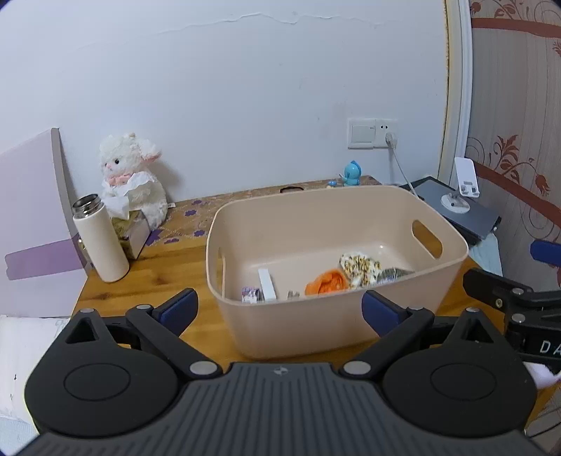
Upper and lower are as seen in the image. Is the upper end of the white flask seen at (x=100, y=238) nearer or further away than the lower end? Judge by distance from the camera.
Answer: Nearer
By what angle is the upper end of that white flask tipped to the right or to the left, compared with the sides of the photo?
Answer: Left by 23°
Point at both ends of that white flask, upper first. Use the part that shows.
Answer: (x=83, y=196) and (x=119, y=279)
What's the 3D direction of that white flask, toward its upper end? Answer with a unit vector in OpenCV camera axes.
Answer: [-0.05, -0.85, -0.53]
